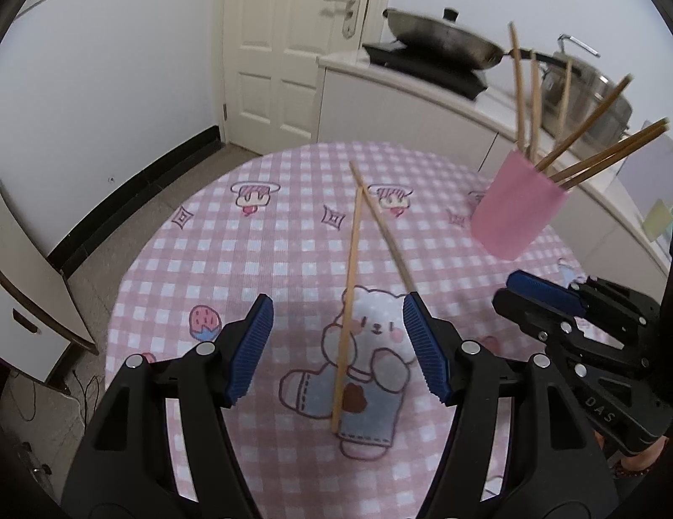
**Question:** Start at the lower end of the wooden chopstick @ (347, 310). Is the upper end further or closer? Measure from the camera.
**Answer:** Further

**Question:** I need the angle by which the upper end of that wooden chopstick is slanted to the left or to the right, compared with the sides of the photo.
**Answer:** 6 degrees right

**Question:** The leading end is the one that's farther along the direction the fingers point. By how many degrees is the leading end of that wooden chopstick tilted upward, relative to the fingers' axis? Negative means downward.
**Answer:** 33

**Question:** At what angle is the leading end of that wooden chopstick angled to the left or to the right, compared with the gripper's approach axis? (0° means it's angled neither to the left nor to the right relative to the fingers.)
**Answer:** 8 degrees right

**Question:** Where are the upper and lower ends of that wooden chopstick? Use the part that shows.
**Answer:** (359, 185) and (333, 433)

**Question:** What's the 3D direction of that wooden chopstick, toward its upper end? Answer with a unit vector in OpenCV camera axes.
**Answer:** [0.11, -0.81, 0.58]

